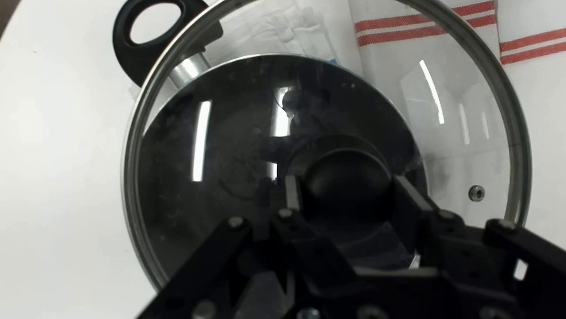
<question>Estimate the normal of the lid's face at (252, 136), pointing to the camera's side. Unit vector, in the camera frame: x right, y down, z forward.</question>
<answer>x=0.02, y=0.06, z=-1.00</answer>
